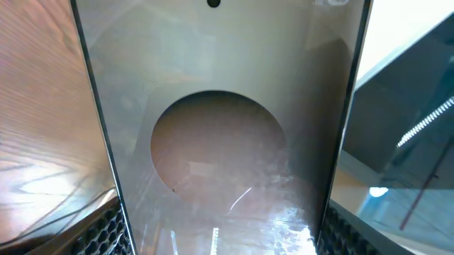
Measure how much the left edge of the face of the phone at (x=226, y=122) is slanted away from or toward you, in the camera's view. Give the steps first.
Normal (right, down, forward): (-0.05, 0.38, -0.92)
Result: away by 3°

